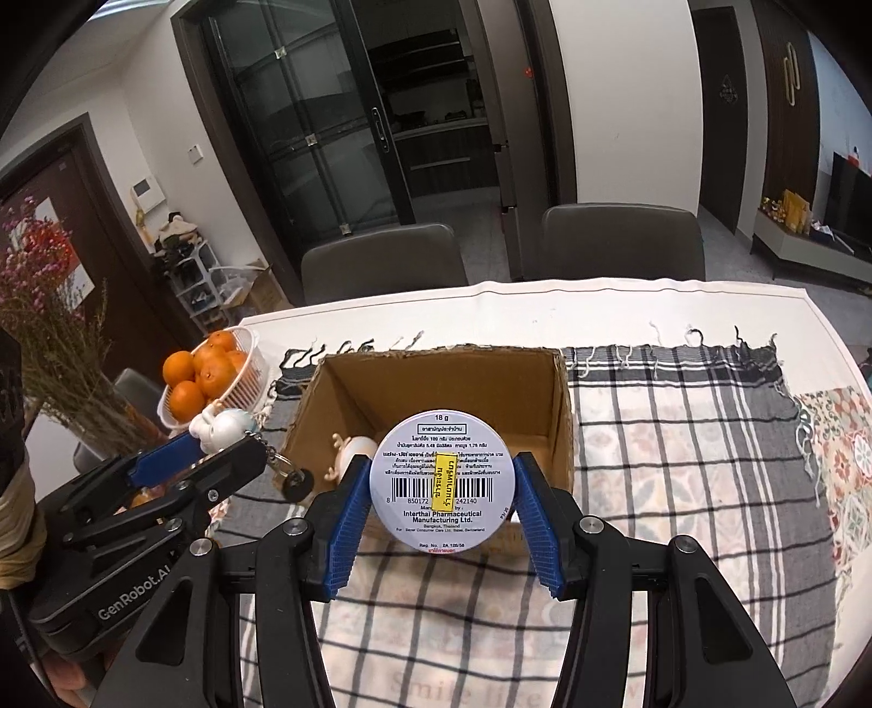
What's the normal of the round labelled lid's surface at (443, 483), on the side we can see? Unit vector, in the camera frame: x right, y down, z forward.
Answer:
[-0.03, -0.26, -0.96]
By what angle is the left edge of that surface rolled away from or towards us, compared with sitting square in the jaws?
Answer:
1 degree away from us
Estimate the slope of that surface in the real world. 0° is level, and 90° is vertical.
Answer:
33 degrees
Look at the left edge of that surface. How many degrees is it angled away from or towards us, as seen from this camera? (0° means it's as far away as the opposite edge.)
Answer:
1 degree away from us
